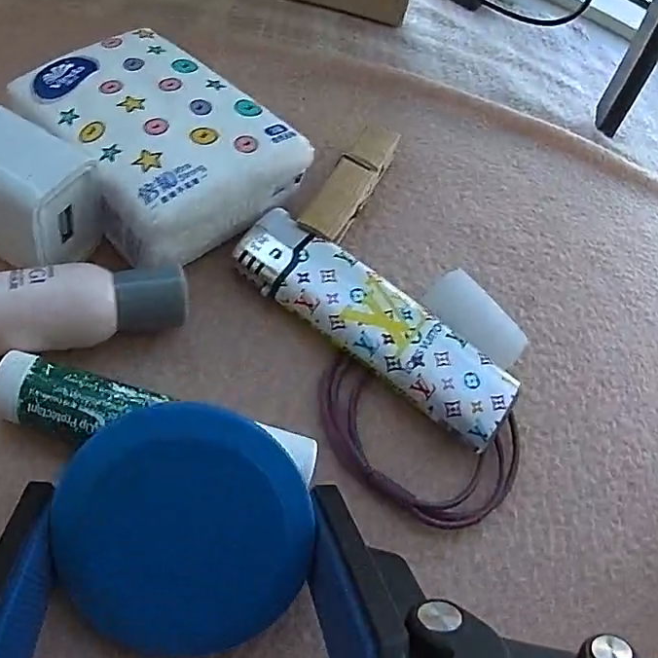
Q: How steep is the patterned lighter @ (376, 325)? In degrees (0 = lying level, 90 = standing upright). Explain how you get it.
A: Ends: left (246, 231); right (502, 424)
Axis, right to left (right, down, forward): x=-0.79, y=-0.59, z=0.14
Up: x=0.27, y=-0.51, z=-0.81
Result: 1 degree
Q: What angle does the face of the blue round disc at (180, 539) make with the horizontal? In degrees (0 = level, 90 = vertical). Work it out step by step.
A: Normal (right, down, forward): x=0.19, y=-0.07, z=-0.98
Up: x=0.27, y=-0.51, z=-0.81
Result: 28 degrees
